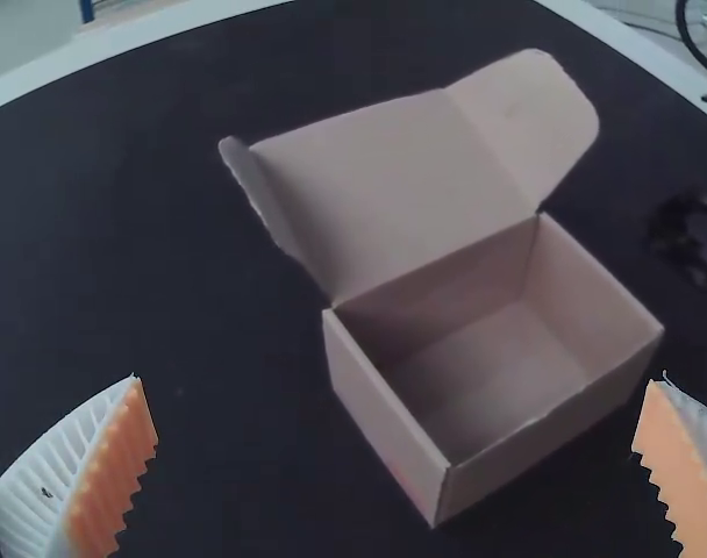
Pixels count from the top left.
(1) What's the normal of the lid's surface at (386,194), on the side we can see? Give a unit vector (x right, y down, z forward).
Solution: [0.14, -0.42, -0.90]
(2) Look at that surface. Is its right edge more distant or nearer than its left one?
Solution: more distant
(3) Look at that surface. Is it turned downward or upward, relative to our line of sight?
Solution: up
